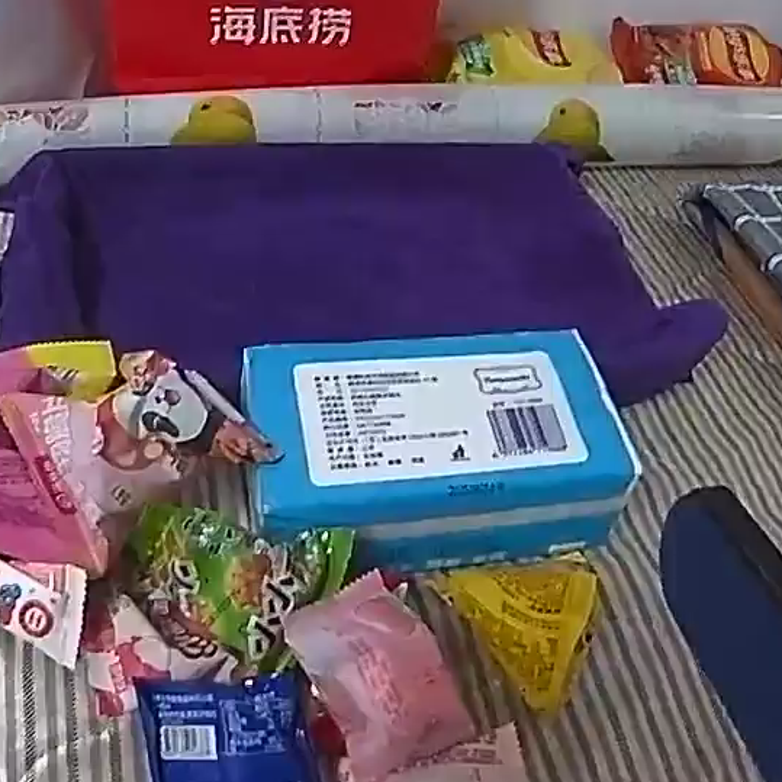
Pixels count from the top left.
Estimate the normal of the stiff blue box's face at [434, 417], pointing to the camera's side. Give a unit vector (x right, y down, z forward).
(0.13, -0.67, -0.73)
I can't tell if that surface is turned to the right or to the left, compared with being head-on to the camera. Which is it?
Right.
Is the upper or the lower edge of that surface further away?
Upper.
